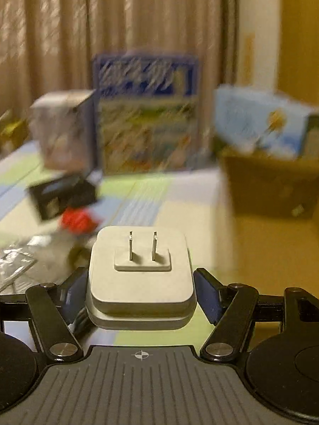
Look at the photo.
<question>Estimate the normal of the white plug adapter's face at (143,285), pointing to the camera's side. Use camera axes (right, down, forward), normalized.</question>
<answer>[0.07, -0.80, -0.60]</answer>
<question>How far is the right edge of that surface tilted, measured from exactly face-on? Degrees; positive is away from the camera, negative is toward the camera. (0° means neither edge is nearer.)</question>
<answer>2</answer>
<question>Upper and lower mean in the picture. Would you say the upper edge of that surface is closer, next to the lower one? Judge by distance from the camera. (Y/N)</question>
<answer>N</answer>
